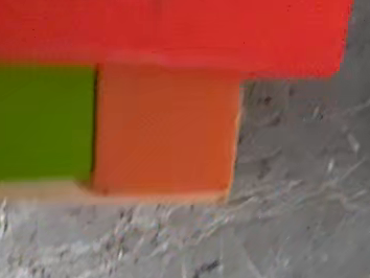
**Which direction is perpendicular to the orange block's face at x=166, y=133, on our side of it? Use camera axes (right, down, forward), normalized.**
x=0.42, y=0.11, z=-0.90

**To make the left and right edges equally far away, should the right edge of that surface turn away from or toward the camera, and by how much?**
Turn it toward the camera by 24°.

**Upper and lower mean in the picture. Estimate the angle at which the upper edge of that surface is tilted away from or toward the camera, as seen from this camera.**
Toward the camera by 6°.

